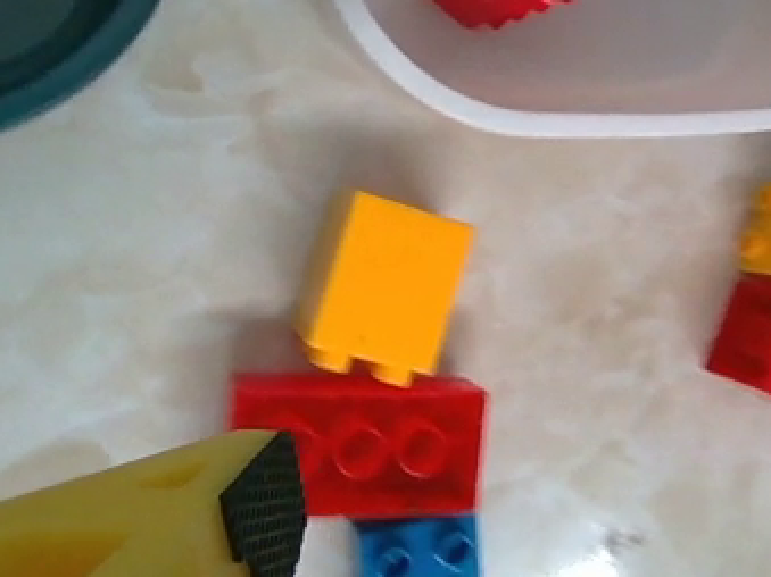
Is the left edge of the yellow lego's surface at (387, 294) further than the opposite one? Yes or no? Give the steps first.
Normal (right, down, forward): (0.21, 0.13, -0.97)
Result: No.
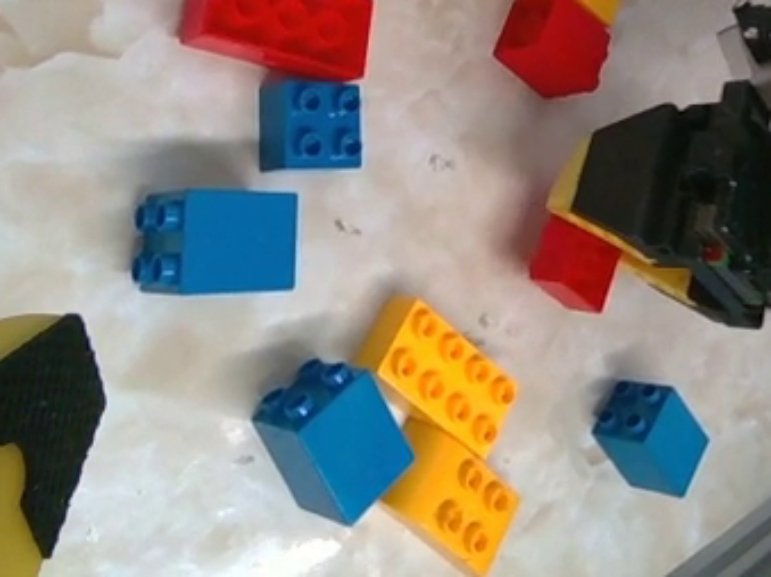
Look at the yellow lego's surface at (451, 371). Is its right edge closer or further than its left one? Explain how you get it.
Normal (right, down, forward): (0.55, 0.04, -0.83)
Result: Further.
